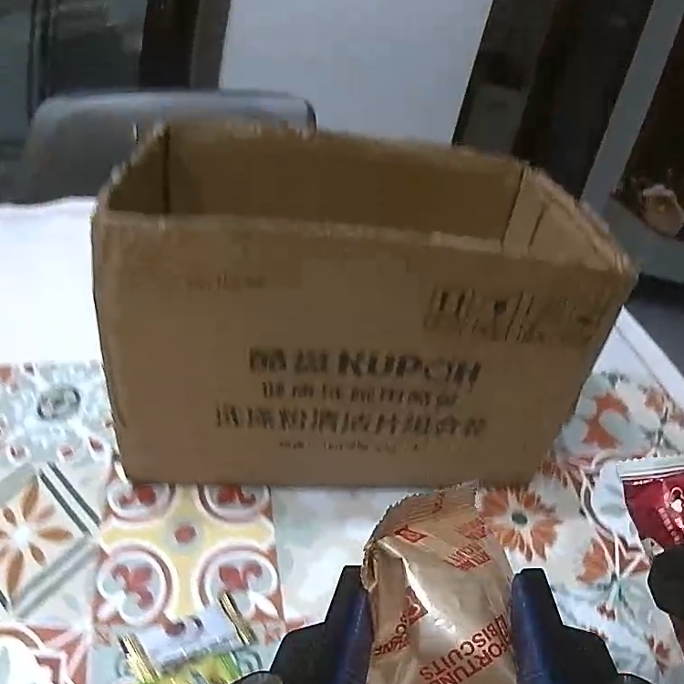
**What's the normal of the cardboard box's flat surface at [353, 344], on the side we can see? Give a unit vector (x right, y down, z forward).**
x=0.07, y=0.61, z=-0.79

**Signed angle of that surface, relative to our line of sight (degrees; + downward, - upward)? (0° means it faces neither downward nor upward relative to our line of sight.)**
38

